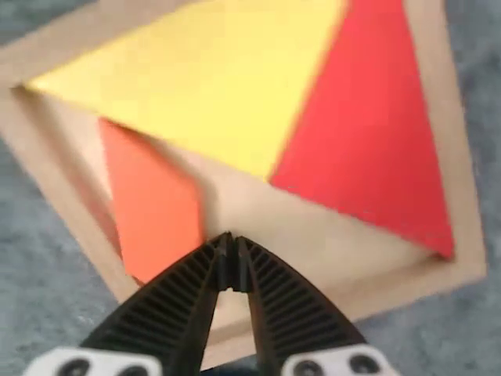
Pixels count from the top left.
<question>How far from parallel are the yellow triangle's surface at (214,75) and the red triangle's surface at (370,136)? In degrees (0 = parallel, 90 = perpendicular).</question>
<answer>2°</answer>
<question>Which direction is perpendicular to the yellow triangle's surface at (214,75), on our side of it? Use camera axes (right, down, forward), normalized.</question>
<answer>x=0.01, y=0.38, z=-0.92</answer>
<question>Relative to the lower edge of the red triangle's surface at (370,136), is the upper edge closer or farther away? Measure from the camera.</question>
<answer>closer</answer>
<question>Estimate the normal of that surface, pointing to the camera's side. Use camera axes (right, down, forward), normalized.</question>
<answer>x=0.03, y=0.35, z=-0.93</answer>
